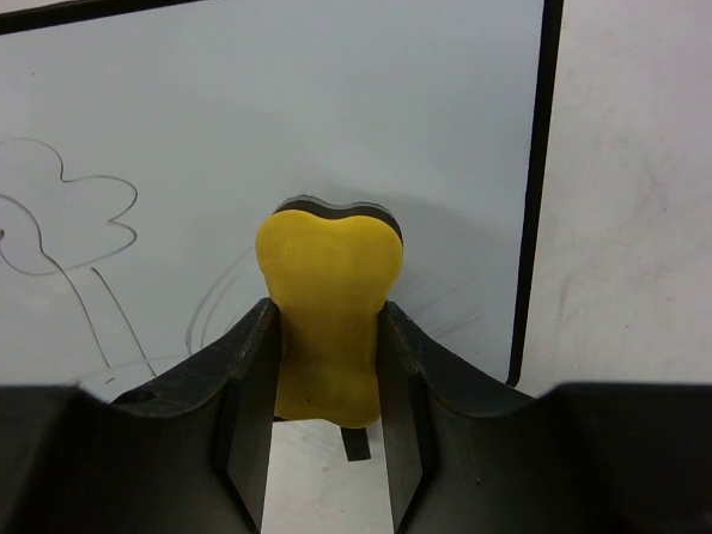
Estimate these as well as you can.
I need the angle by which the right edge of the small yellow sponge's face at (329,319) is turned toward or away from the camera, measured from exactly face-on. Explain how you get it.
Normal (right, down, forward): [-0.07, 0.36, -0.93]
Result: toward the camera by 8°
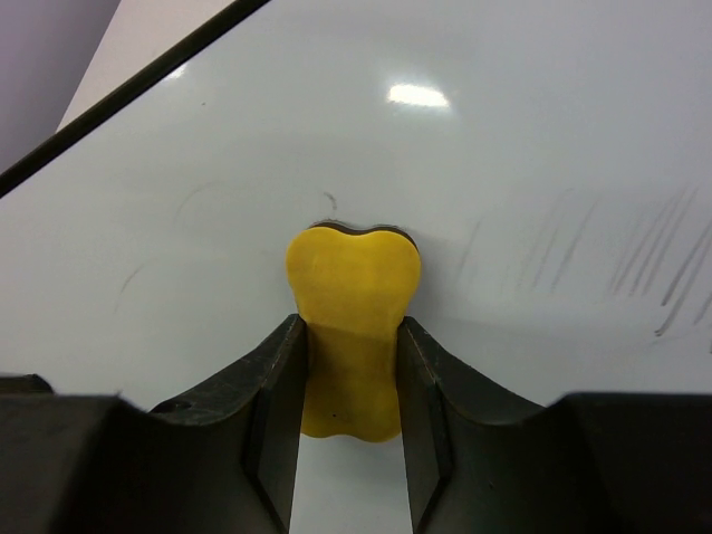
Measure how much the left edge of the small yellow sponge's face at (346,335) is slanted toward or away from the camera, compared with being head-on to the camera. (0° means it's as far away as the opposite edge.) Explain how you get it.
Normal (right, down, forward): [-0.08, 0.19, -0.98]
Result: away from the camera by 6°
